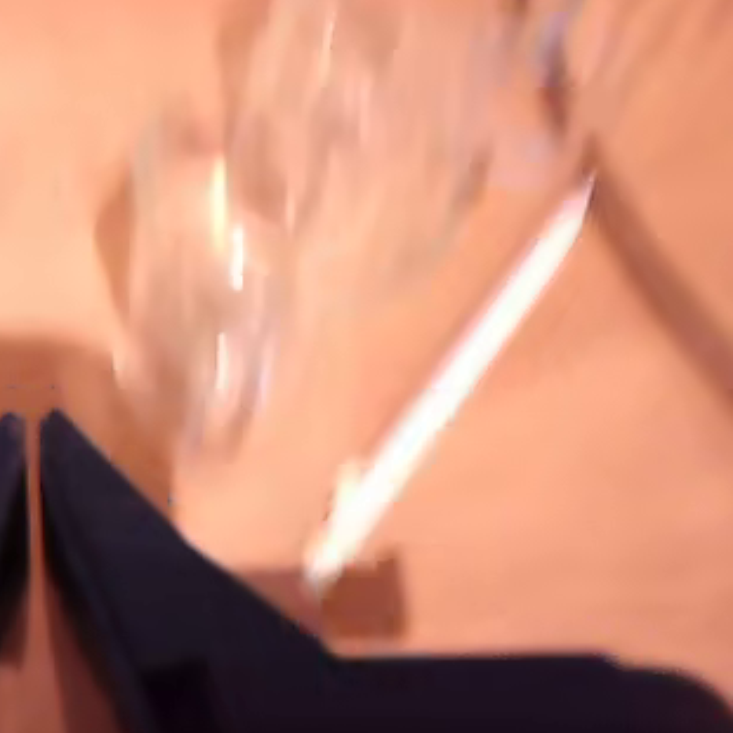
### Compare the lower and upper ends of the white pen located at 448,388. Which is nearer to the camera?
lower

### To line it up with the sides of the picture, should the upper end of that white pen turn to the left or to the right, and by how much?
turn it 36 degrees left

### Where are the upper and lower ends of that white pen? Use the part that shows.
600,182 and 303,584

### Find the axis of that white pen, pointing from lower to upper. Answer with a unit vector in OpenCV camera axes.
x=0.54, y=-0.72, z=0.45

